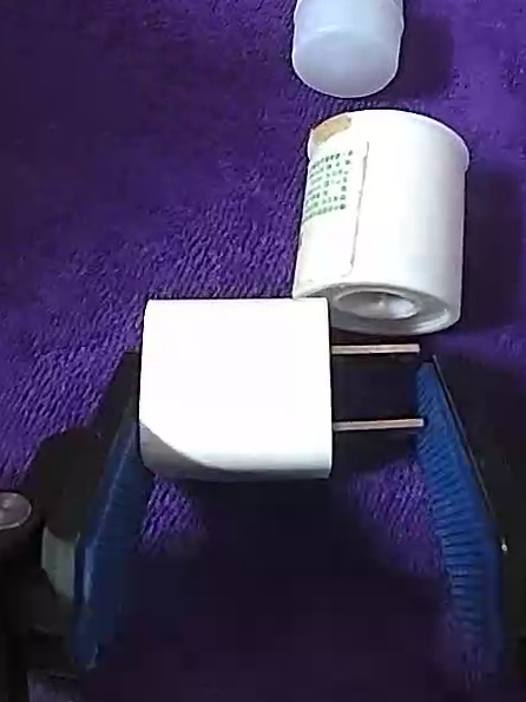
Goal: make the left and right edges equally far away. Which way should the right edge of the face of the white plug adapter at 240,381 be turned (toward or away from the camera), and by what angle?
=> Turn it 4° away from the camera
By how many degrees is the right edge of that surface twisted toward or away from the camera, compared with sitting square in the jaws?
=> 0°
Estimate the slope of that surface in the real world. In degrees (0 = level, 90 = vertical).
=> 5°
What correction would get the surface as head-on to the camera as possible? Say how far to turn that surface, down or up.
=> Turn it 18° down
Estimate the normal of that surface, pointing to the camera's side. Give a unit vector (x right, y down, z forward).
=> [-0.03, -0.34, -0.94]
